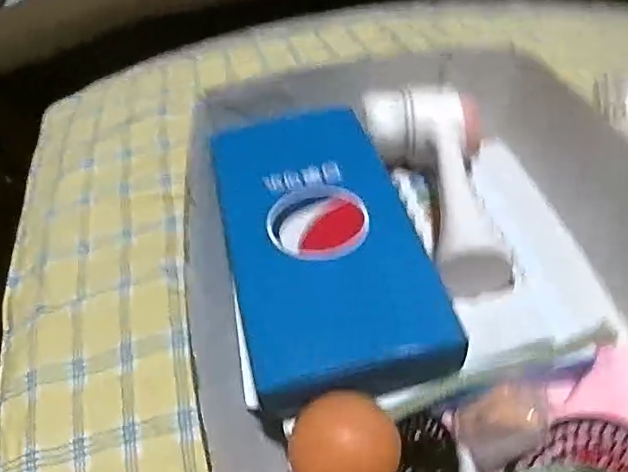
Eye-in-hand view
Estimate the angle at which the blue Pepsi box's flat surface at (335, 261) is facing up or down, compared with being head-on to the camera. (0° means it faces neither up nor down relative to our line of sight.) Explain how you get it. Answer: Normal (right, down, forward): (-0.08, -0.70, -0.71)
Result: up by 42 degrees
